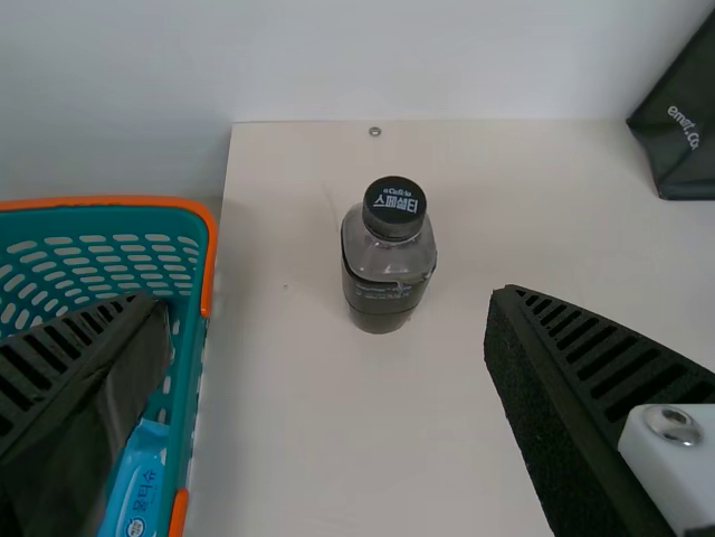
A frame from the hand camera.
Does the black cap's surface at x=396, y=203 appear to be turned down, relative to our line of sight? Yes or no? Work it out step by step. Normal (right, down, forward): x=0.03, y=-0.42, z=-0.91
Result: No.
